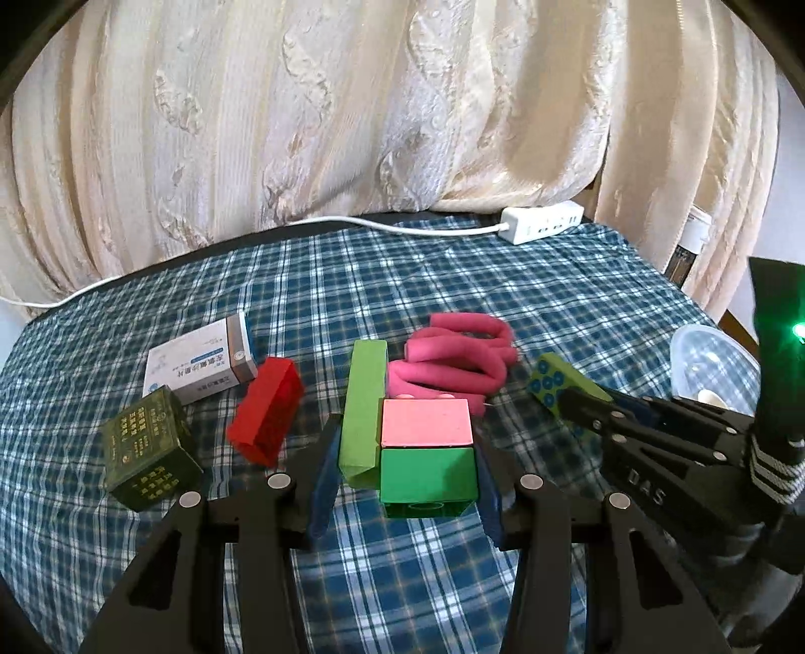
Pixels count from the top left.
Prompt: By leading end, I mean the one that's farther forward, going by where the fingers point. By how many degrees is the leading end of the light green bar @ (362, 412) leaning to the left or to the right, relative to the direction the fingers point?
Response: 3° right

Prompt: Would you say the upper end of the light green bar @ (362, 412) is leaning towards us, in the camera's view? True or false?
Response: false

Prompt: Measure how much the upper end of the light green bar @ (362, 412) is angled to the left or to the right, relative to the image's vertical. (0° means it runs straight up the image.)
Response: 7° right

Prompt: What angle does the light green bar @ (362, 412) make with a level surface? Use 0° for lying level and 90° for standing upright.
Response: 2°

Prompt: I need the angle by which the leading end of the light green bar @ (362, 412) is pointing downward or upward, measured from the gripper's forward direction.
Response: 31° up

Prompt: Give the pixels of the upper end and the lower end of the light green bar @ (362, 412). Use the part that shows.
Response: (372, 338) and (354, 485)

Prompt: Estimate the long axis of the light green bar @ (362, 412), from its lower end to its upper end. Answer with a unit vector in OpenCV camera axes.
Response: [0.04, -0.69, 0.72]

